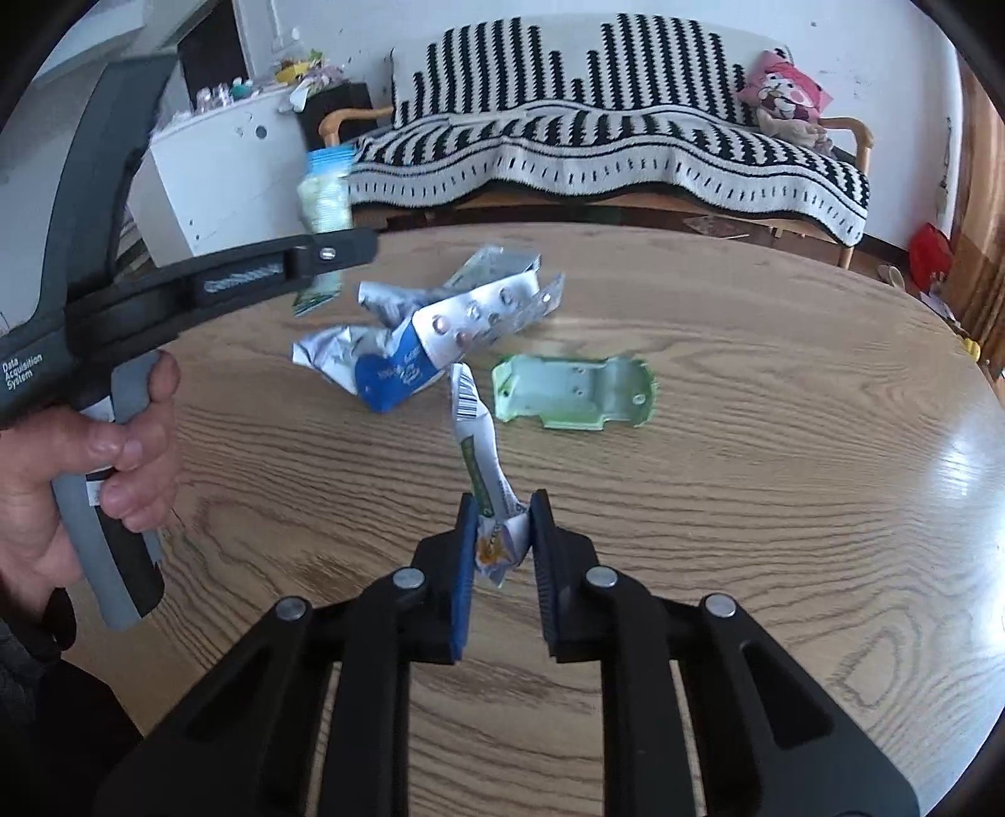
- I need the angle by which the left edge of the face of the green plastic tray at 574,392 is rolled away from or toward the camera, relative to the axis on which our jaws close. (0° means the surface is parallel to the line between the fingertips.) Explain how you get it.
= Normal (right, down, forward): (-0.29, 0.34, -0.89)
Line between the fingertips: (1.00, 0.00, 0.00)
Result: 16 degrees away.
